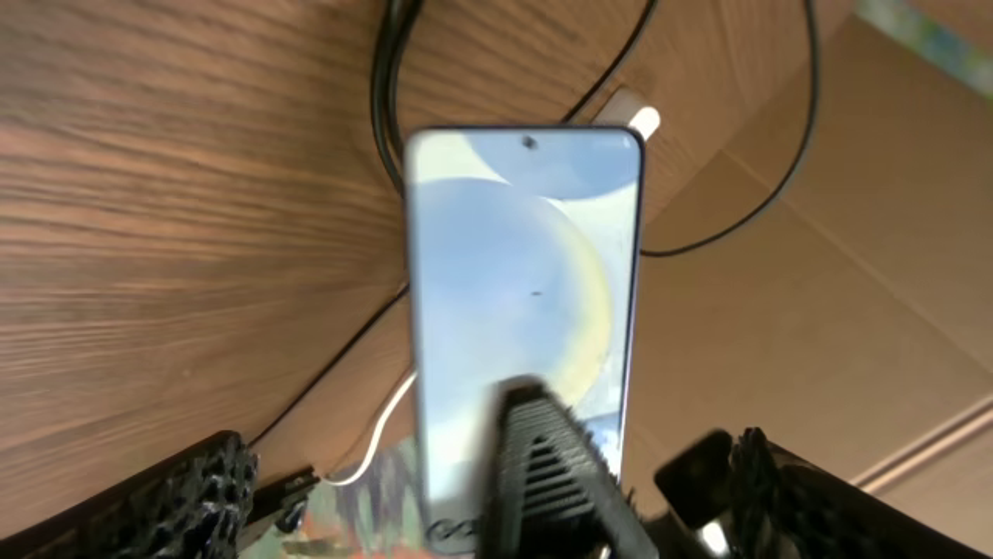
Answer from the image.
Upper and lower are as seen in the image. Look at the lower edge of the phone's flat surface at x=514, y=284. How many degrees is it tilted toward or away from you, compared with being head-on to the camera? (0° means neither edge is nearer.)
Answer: away by 19 degrees
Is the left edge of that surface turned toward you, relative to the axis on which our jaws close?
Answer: yep
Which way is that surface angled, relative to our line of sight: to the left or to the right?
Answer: right
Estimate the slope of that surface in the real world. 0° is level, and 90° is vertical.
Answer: 51 degrees
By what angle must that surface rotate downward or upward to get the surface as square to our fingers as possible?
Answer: turn it down by 8 degrees
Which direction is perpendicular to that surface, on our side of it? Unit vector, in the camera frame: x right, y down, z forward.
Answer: (0.18, 0.30, -0.94)
